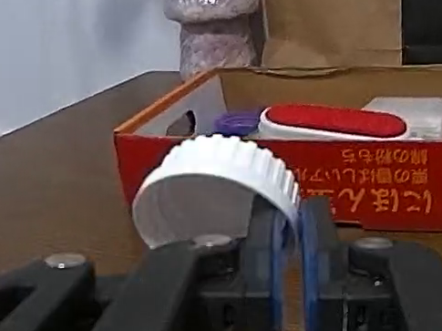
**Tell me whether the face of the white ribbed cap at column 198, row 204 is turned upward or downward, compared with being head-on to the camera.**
down

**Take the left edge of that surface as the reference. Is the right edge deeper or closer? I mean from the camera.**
closer

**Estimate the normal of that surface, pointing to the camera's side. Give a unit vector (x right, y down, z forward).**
x=-0.39, y=0.51, z=-0.76

